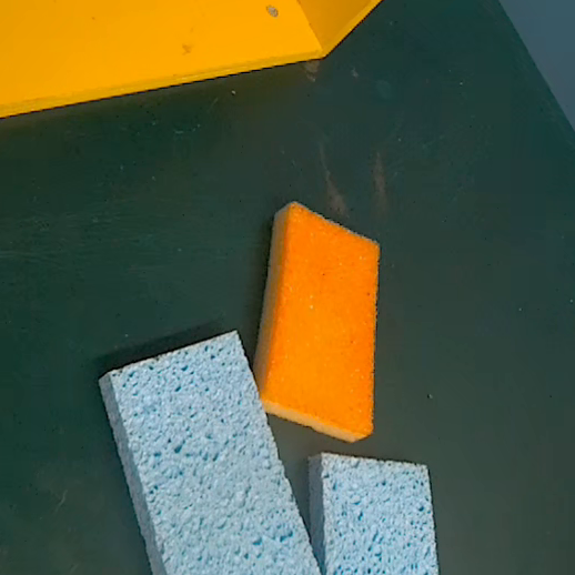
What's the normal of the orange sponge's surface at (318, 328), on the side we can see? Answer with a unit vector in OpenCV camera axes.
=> (0.51, -0.30, -0.80)
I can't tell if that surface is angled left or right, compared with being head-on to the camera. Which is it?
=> Right
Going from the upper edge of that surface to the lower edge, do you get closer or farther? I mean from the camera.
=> Closer
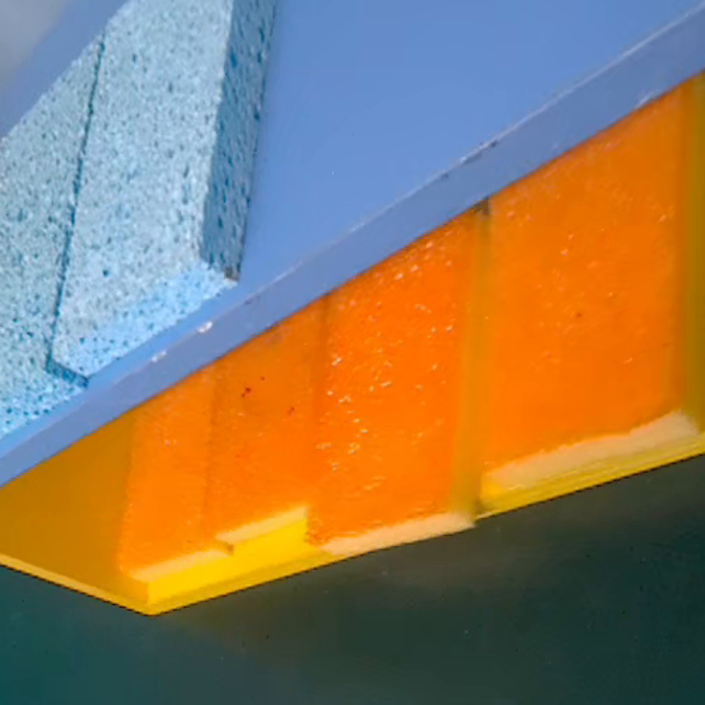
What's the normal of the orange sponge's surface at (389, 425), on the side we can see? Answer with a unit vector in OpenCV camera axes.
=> (-0.66, -0.41, -0.63)
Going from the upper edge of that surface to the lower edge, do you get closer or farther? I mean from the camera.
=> Closer
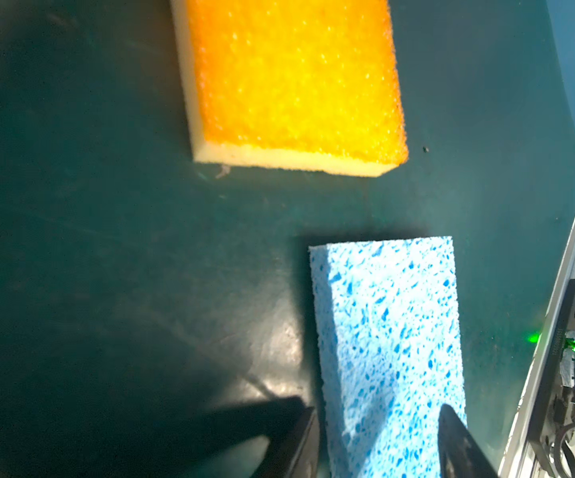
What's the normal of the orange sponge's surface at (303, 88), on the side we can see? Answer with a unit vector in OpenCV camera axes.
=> (0.38, -0.08, -0.92)
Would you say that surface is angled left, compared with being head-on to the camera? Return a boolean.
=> False
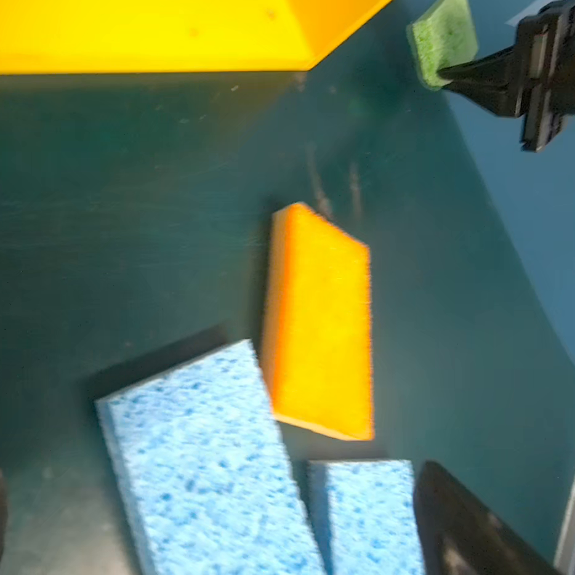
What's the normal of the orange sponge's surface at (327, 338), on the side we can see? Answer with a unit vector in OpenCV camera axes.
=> (0.68, -0.21, -0.70)
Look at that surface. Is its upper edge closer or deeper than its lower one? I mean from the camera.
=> Deeper
